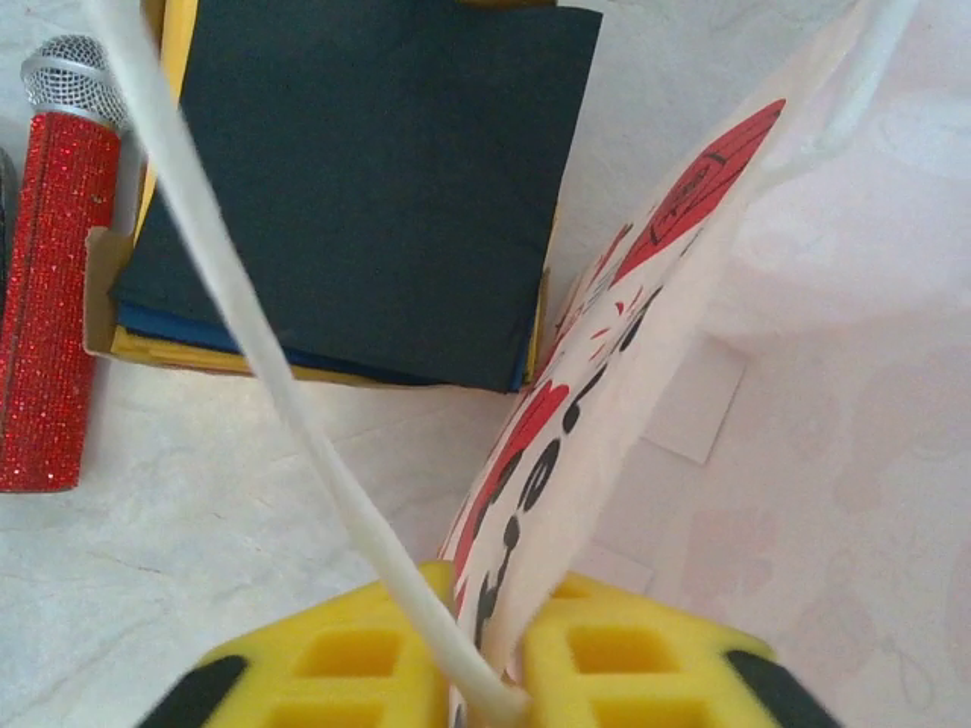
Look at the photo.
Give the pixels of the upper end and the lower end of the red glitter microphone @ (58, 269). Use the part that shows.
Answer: (78, 34) and (39, 492)
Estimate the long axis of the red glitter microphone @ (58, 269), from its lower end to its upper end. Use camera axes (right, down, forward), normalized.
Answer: x=0.04, y=-1.00, z=0.07
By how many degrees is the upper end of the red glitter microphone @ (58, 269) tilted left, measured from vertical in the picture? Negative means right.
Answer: -5
